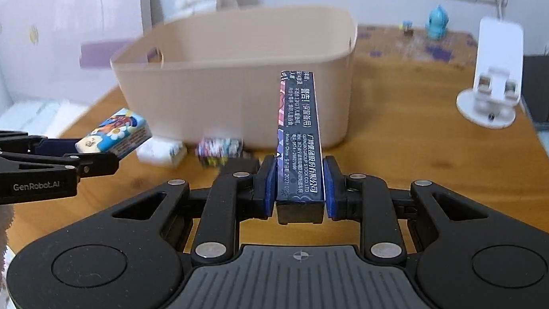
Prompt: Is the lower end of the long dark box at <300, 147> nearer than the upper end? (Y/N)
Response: Y

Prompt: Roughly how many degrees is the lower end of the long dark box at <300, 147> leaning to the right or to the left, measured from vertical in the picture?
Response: 2 degrees right.

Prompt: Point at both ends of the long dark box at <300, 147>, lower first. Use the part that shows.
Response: <303, 223> and <297, 70>

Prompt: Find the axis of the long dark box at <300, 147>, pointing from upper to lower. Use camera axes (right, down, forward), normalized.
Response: x=-0.04, y=0.74, z=-0.67

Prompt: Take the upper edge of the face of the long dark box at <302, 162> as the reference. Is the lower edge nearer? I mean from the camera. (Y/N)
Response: Y

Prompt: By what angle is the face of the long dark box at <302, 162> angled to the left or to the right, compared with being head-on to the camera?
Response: 2 degrees left.

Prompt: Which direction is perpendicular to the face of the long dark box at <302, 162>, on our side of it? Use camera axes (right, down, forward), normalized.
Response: x=-0.08, y=-0.68, z=-0.72

